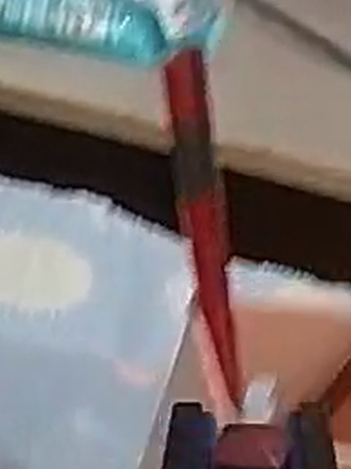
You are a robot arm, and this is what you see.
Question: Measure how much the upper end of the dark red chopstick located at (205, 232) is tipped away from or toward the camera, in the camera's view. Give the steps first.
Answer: Ends: upper (178, 51); lower (234, 412)
Axis, lower to upper (right, down, forward): [-0.15, -0.91, -0.39]
Result: Toward by 24 degrees

